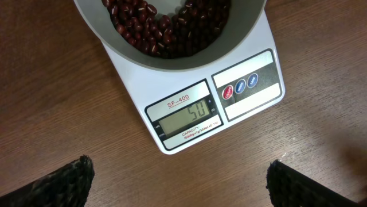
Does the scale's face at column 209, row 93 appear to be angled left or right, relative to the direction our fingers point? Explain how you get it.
Normal (right, down, forward): [0.17, 0.28, -0.95]
Fingers: [0.01, -0.44, 0.90]
Result: right
